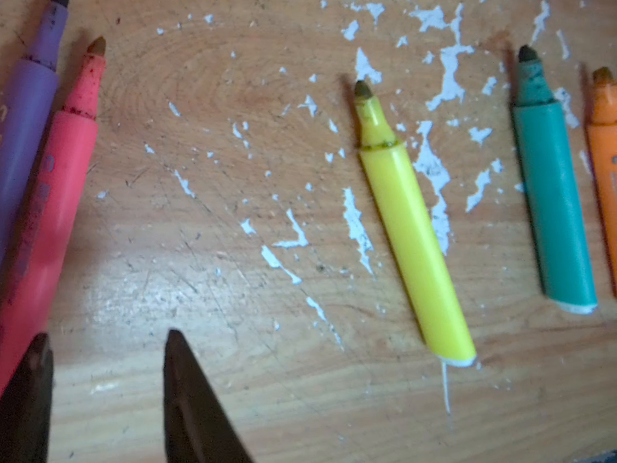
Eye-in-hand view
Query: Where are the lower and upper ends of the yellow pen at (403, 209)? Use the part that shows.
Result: (455, 366) and (360, 80)
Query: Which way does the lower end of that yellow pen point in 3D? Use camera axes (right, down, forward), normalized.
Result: x=0.26, y=0.85, z=0.46
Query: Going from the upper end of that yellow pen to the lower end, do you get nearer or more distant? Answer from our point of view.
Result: More distant
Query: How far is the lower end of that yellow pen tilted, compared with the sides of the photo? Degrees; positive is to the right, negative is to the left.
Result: 18
